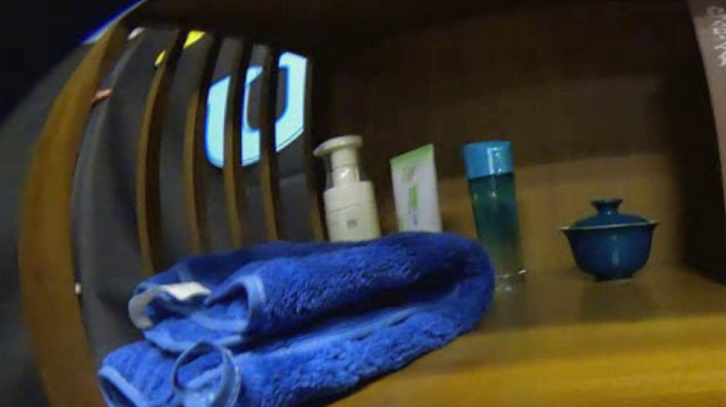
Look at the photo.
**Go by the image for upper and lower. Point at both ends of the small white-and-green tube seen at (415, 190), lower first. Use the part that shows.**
(421, 234) and (410, 146)

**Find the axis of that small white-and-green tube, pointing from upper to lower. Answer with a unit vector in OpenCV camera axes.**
[0.14, 0.95, -0.28]

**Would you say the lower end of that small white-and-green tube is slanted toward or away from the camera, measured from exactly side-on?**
toward

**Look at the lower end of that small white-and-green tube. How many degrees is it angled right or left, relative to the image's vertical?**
right by 7°

